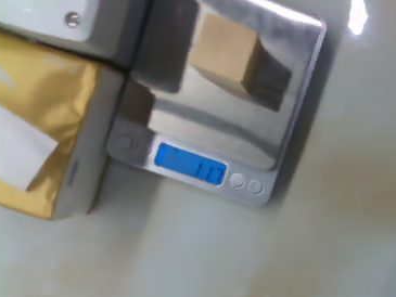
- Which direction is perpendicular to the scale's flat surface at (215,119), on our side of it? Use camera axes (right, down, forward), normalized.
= [-0.21, -0.07, -0.97]
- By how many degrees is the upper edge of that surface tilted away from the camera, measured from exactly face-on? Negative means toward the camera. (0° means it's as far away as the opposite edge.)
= 7
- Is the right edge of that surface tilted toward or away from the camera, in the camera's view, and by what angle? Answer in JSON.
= {"direction": "toward", "degrees": 10}
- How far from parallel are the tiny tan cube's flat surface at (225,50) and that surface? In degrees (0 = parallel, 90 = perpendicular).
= 1°
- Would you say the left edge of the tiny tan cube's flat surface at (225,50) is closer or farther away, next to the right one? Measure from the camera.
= Farther away
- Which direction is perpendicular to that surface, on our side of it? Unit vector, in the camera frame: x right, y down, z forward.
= [-0.23, -0.06, -0.97]
